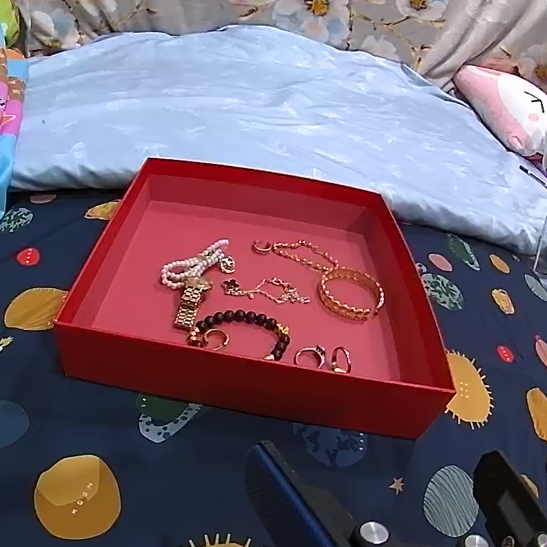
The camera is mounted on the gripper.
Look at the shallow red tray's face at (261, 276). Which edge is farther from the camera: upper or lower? Upper
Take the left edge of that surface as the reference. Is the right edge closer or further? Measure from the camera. Further
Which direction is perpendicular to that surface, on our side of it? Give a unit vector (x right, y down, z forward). x=0.20, y=-0.78, z=-0.60
